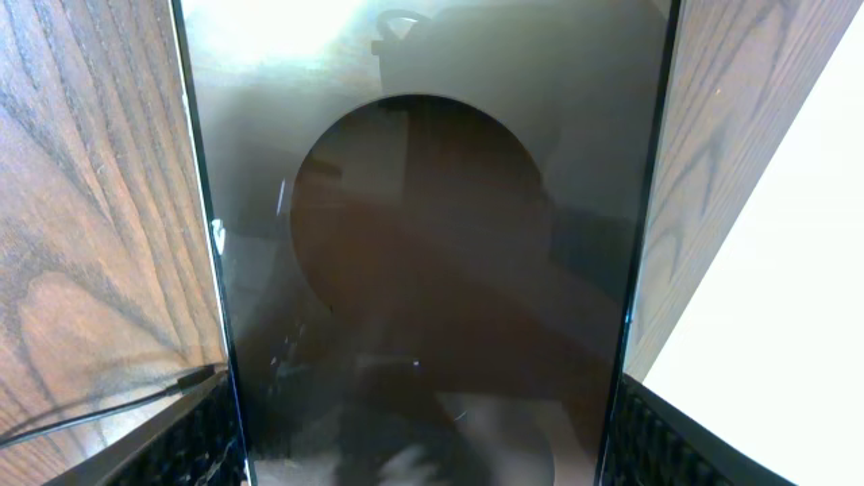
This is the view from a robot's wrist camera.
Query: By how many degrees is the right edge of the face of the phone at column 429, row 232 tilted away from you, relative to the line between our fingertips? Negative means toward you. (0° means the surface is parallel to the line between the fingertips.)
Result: 0
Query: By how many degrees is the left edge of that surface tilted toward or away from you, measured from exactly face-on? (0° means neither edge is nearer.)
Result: 0°
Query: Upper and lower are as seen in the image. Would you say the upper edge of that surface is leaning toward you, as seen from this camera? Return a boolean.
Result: True
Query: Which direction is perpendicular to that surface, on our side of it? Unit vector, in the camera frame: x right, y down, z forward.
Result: [0.00, 0.33, -0.94]
